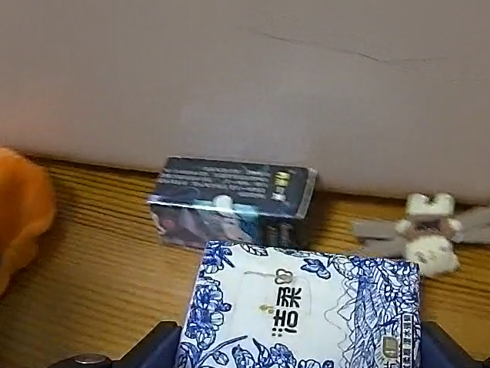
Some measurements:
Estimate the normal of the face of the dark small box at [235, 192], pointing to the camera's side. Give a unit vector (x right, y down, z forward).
[-0.07, -0.68, -0.73]
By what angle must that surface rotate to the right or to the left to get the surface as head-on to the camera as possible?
Turn it to the right by 6 degrees.
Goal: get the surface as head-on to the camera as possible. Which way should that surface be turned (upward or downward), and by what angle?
Turn it downward by 42 degrees.
